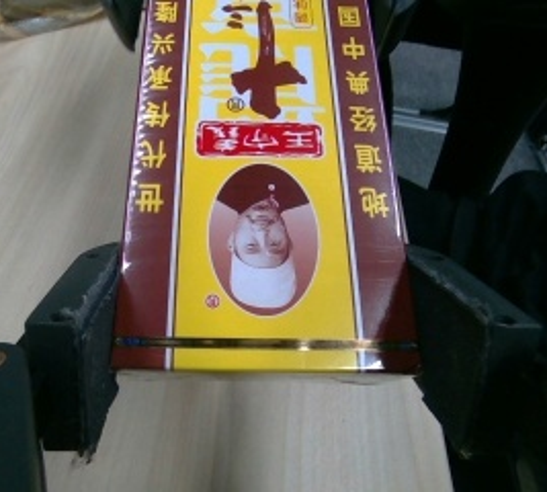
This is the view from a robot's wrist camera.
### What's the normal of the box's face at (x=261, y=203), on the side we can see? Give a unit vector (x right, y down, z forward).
x=0.12, y=-0.35, z=-0.93

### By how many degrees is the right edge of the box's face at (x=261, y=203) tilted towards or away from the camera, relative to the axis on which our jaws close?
0°.

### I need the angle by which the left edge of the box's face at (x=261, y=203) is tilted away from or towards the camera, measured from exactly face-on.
Towards by 6°.

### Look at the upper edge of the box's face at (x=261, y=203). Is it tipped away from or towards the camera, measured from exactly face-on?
Away.

